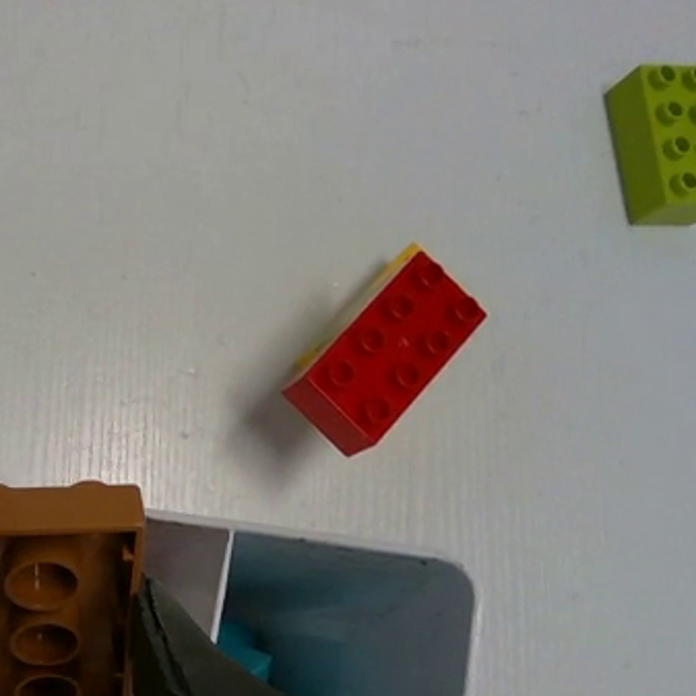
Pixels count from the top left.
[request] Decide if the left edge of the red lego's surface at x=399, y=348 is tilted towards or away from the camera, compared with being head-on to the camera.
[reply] Towards.
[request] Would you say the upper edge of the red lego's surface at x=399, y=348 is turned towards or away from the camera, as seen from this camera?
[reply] Away.
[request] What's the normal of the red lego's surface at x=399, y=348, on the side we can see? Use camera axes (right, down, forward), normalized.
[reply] x=0.39, y=-0.37, z=-0.85
